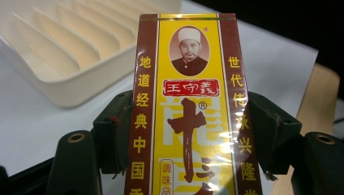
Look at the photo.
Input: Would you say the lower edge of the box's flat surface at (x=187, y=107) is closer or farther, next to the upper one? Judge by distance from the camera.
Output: Closer.
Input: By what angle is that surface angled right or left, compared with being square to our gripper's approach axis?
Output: 2° left.
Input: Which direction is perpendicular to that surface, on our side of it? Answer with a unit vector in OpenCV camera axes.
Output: [-0.03, -0.37, -0.93]
